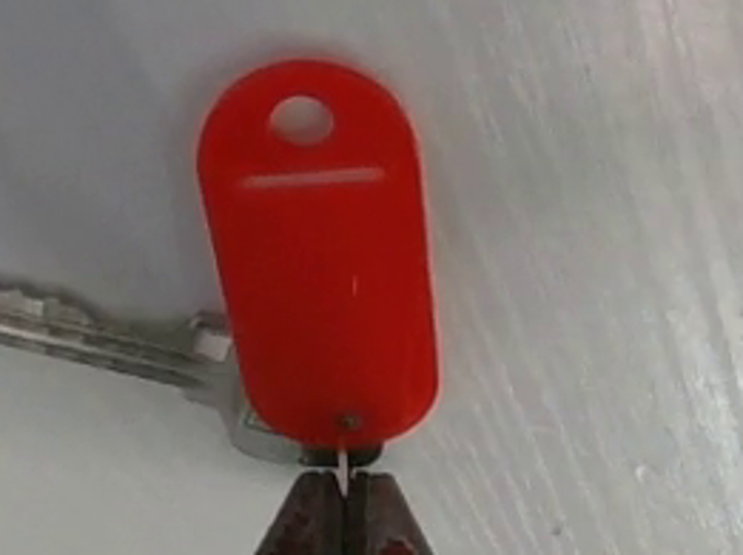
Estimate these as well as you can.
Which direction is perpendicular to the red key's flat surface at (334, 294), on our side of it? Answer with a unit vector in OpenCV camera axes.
x=-0.01, y=0.59, z=-0.81
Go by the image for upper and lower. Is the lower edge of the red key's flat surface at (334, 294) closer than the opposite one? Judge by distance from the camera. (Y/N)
N
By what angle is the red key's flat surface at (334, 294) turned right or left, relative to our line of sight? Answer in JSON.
{"direction": "left", "degrees": 3}
